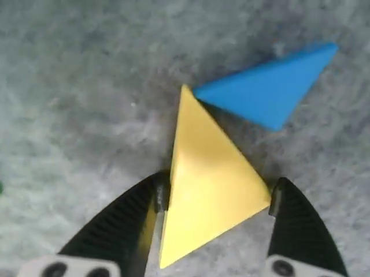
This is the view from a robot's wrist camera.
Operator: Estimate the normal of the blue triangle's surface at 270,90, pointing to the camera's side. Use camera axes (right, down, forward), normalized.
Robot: [0.02, 0.53, -0.84]
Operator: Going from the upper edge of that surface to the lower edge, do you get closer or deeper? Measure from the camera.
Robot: Deeper.
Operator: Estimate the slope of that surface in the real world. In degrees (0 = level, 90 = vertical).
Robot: 1 deg.
